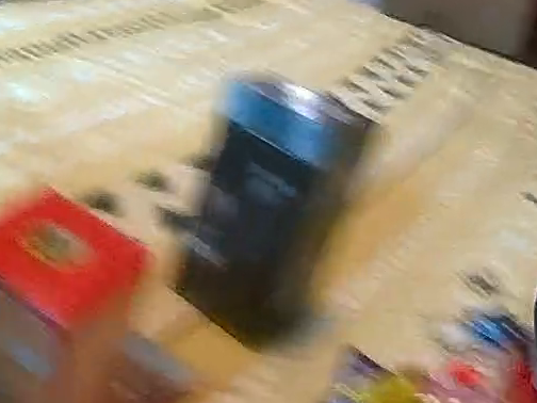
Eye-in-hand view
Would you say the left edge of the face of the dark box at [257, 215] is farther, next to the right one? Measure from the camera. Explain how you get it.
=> Normal (right, down, forward): [-0.52, 0.18, -0.83]
Result: yes
